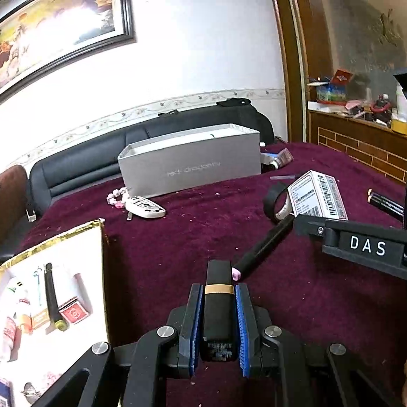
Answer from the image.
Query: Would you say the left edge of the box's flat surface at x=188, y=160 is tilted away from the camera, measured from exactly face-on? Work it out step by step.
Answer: Normal (right, down, forward): x=0.21, y=0.44, z=-0.87
Result: no
